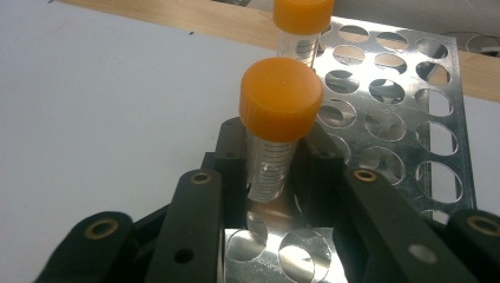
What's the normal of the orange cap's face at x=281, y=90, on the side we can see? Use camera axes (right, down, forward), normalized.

(0.02, -0.55, -0.84)

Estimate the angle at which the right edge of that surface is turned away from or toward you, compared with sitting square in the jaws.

1° away

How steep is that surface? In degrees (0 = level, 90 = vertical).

1°

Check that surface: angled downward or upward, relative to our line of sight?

up

